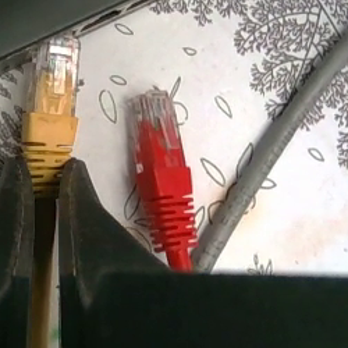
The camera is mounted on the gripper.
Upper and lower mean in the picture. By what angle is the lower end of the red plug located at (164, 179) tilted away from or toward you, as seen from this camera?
Toward me by 7 degrees
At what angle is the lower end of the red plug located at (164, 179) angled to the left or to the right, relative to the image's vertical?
To the right by 9 degrees
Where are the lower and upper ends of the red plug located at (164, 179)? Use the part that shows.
(178, 271) and (149, 91)
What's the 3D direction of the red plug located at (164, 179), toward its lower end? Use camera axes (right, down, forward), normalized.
(0.15, 0.98, -0.12)
